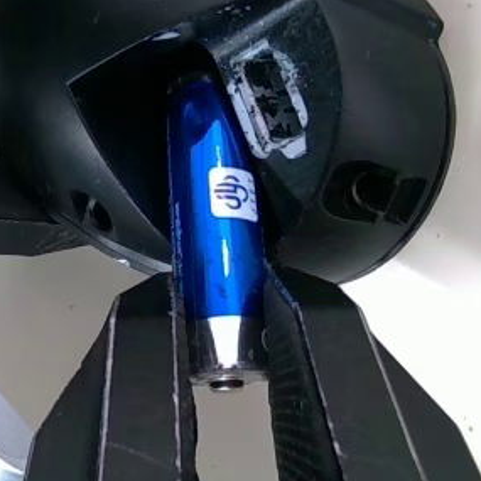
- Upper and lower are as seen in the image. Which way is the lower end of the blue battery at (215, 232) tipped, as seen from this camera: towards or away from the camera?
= Towards.
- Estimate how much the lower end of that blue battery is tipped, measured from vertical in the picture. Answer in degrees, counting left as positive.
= -6
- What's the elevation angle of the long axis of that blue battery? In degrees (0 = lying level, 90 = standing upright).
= 22°.
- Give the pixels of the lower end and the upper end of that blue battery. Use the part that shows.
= (230, 389) and (199, 74)
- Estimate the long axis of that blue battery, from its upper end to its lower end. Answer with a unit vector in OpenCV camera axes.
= x=0.10, y=0.96, z=-0.26
